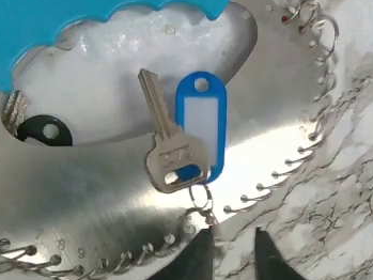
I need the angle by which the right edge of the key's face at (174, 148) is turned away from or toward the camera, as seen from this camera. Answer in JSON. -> {"direction": "away", "degrees": 1}
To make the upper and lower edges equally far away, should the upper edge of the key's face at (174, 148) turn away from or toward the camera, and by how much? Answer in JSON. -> {"turn": "away", "degrees": 7}
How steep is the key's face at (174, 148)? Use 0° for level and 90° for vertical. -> 16 degrees
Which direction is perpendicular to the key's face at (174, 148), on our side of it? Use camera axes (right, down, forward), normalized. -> x=0.04, y=0.10, z=-0.99
